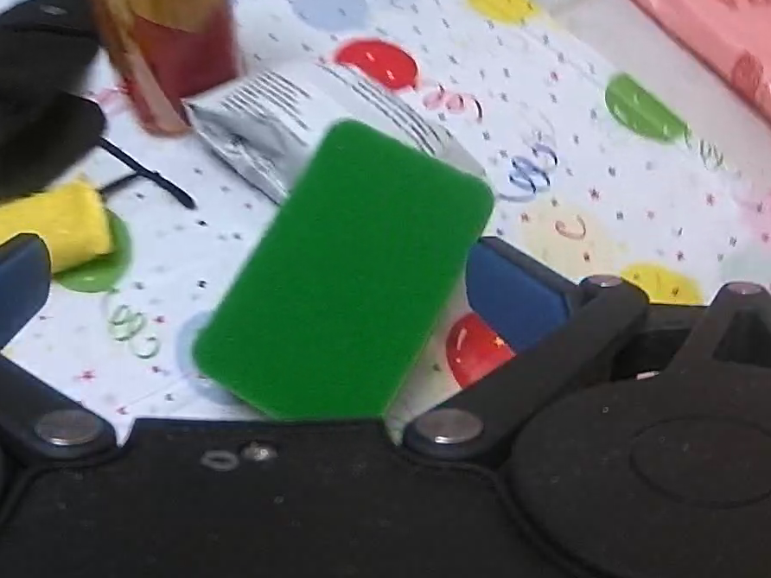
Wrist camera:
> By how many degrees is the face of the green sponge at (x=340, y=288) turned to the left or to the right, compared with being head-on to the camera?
To the left by 5°
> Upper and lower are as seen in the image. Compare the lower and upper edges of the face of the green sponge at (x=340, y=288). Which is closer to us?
The lower edge
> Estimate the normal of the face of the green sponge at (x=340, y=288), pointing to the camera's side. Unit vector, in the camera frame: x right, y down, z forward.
x=-0.03, y=-0.18, z=-0.98
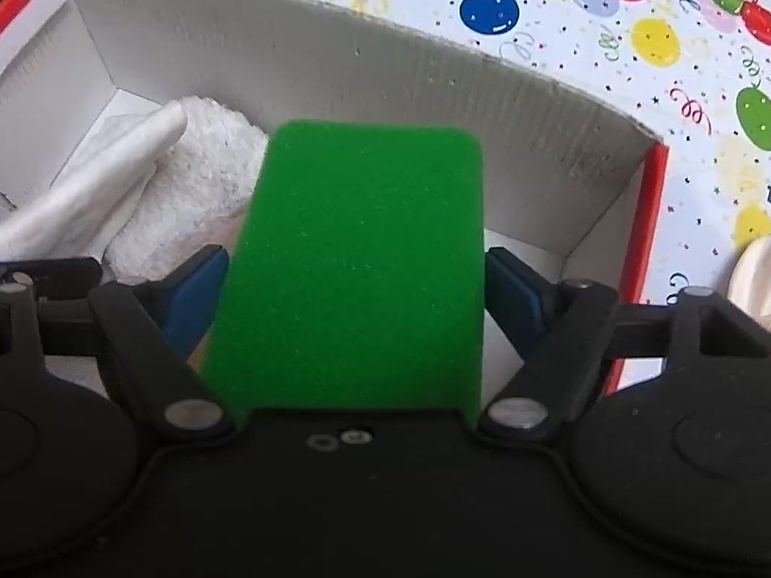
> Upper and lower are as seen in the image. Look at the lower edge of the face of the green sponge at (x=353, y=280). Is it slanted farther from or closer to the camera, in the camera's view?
Closer to the camera
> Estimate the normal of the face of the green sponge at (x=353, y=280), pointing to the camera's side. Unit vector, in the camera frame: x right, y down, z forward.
x=0.03, y=-0.34, z=-0.94
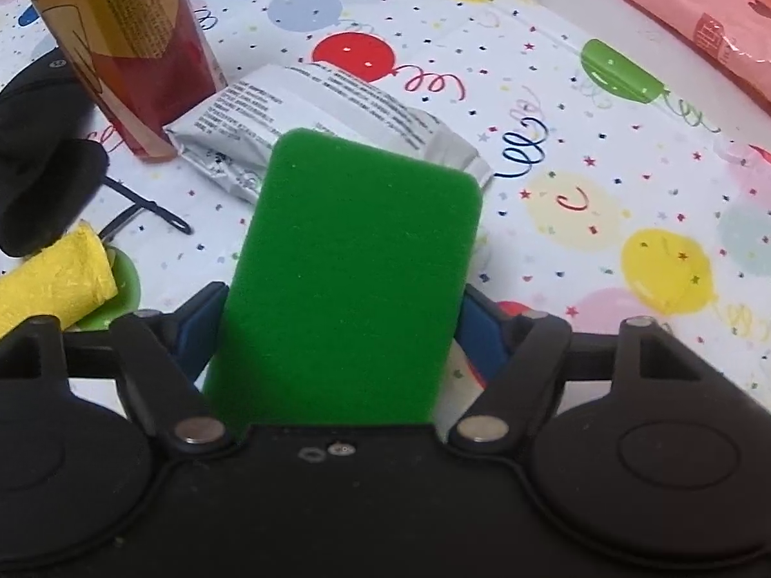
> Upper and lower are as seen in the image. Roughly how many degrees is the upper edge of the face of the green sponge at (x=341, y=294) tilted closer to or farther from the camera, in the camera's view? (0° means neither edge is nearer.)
Farther from the camera by 2°
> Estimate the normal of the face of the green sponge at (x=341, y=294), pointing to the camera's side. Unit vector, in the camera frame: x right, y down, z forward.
x=0.05, y=-0.05, z=-1.00
